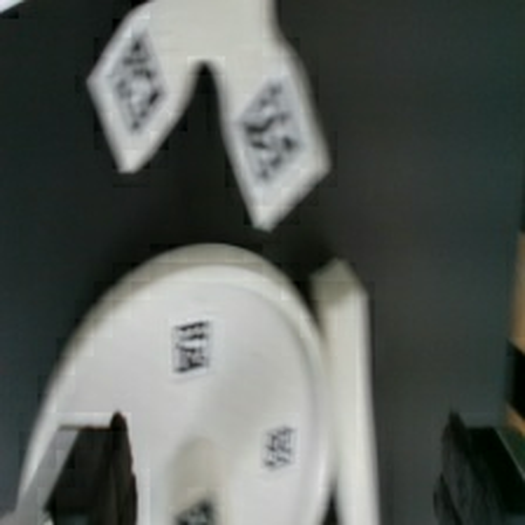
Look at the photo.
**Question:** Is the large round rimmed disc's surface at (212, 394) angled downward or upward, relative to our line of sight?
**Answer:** Downward

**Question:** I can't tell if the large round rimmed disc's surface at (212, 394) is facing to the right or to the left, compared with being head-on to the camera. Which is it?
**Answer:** To the right

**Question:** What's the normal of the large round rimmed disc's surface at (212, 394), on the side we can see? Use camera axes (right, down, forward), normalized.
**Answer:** (0.29, 0.43, -0.85)

